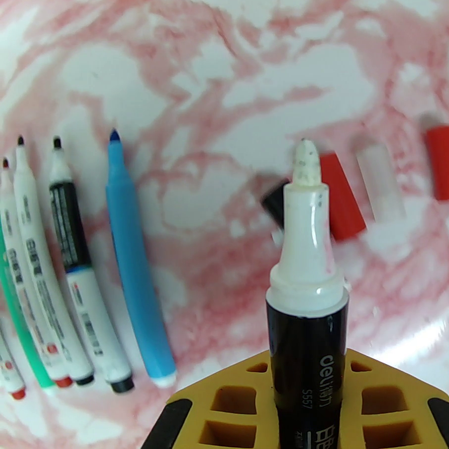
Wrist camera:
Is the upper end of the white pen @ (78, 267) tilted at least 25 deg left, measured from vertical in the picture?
No.
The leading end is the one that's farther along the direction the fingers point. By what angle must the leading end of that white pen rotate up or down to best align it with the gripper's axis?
Turn it 59 deg down.
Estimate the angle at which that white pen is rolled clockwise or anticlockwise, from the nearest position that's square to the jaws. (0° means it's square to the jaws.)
18 deg anticlockwise.
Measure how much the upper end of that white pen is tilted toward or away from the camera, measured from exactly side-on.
2 deg away.
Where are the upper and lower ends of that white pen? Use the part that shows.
(57, 136) and (124, 392)
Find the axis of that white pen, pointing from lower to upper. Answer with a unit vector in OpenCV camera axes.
x=-0.26, y=-0.96, z=0.04
